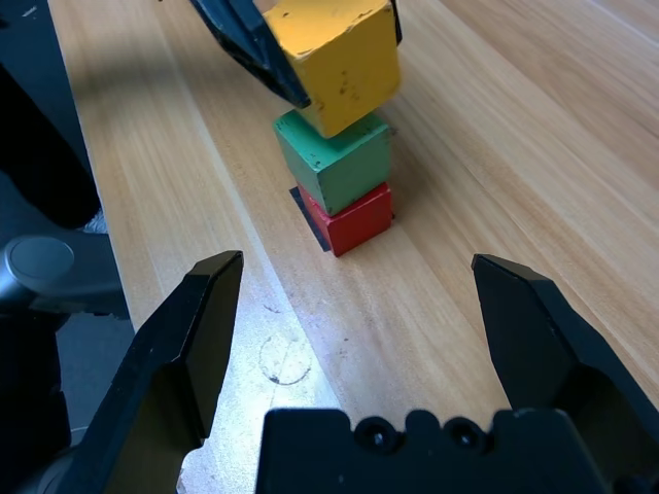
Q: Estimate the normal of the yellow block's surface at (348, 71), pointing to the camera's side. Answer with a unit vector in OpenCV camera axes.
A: x=0.51, y=0.62, z=-0.59
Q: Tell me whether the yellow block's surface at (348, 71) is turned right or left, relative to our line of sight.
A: Right.
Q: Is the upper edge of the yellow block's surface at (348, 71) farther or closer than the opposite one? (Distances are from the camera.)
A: Closer.
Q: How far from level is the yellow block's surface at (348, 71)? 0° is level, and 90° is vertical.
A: 80 degrees.
